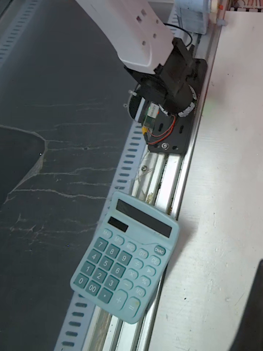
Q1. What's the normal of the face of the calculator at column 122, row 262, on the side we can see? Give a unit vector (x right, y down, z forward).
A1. (-0.51, -0.13, -0.85)

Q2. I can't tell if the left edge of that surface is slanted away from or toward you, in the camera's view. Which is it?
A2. away

